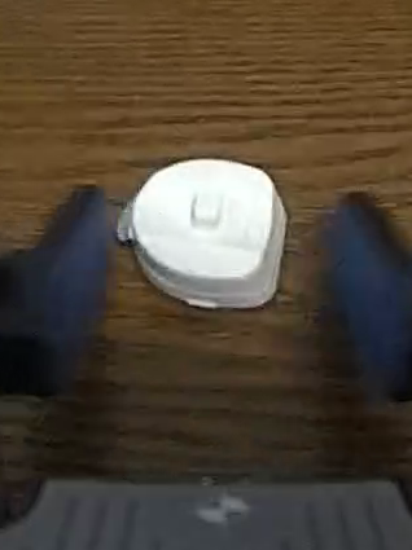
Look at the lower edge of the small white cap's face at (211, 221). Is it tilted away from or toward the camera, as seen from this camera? Toward.
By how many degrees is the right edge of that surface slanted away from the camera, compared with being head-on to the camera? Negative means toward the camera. -1
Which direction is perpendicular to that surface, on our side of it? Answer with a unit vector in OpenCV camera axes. [-0.02, -0.52, -0.85]
